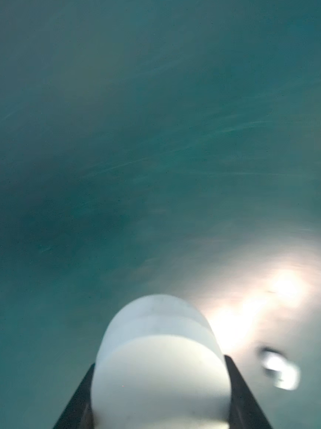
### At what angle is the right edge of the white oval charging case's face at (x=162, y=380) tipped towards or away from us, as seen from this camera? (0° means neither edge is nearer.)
7° away from us

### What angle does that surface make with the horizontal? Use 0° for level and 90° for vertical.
2°

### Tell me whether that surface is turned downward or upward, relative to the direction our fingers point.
upward

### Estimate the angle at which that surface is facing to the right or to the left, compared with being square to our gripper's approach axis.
4° to the right

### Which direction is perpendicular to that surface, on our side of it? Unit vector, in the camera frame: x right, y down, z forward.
(0.09, 0.06, -0.99)

